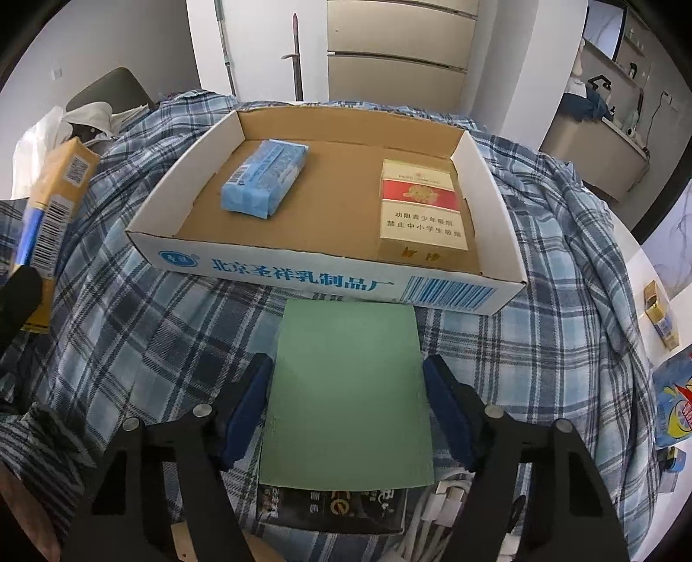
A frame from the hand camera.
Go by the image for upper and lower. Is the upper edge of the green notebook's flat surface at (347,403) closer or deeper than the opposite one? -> Deeper.
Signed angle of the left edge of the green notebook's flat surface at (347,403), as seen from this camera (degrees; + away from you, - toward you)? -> -5
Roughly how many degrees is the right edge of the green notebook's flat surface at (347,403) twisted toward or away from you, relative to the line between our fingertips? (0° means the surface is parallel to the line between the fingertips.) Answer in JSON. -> {"direction": "away", "degrees": 4}
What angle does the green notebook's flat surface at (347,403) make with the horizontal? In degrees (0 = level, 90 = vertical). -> 15 deg.
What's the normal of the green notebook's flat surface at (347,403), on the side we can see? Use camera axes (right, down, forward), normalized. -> (0.08, -0.72, -0.69)
